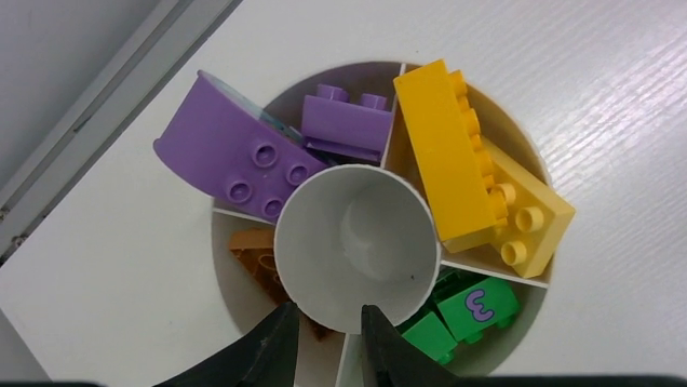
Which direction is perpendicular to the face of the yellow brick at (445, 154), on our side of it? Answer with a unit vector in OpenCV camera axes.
[-0.34, -0.23, -0.91]
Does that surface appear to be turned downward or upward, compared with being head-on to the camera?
upward
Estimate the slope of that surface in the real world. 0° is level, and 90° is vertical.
14°
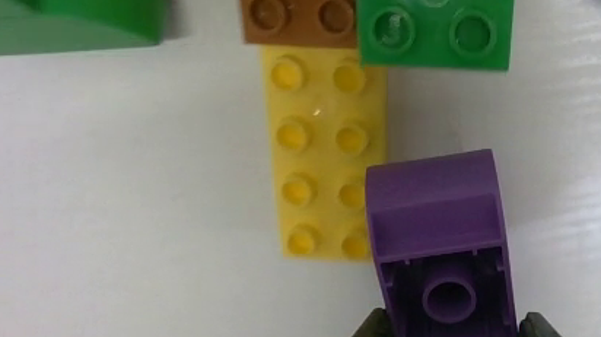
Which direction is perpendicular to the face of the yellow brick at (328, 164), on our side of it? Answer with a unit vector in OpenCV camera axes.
[-0.20, 0.37, -0.91]
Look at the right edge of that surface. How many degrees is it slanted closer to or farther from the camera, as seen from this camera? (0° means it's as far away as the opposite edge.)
10° closer to the camera
